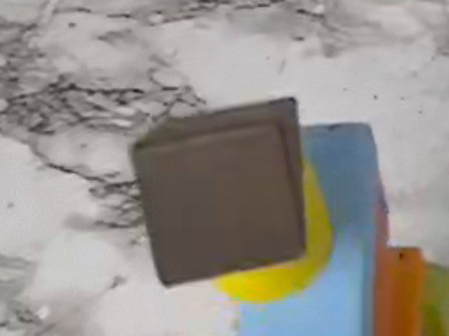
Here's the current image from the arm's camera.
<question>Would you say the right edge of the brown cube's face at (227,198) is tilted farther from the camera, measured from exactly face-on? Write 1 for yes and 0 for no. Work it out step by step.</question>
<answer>Normal (right, down, forward): [-0.18, 0.20, -0.96]
Result: 0</answer>
